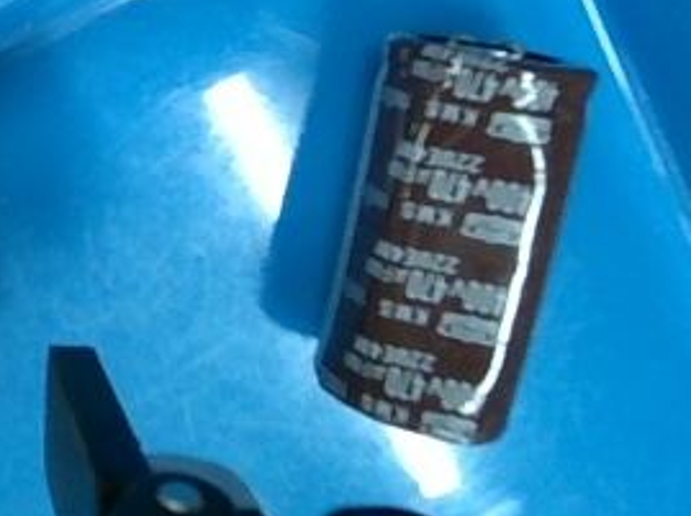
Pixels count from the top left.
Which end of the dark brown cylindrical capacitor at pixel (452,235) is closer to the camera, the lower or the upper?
The upper end.
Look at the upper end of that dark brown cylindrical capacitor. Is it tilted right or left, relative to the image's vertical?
Right.
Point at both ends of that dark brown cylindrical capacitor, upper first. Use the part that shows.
(493,43) and (409,431)
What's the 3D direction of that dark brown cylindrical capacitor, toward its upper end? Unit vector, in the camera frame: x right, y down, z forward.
[0.21, -0.93, -0.30]
